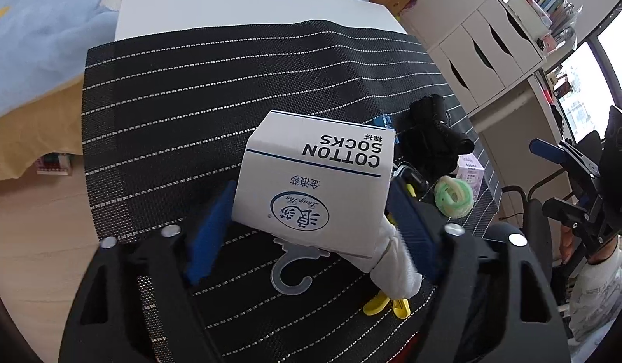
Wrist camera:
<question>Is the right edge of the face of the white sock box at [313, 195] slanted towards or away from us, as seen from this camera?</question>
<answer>Towards us</answer>
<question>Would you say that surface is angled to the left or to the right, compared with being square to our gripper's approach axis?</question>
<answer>To the left</answer>
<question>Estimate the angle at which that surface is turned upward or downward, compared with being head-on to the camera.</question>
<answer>Downward by 4°</answer>
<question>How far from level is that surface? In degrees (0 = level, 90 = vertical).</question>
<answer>40°</answer>
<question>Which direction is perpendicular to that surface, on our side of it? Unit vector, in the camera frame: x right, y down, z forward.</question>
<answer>x=-0.19, y=0.01, z=-0.98</answer>
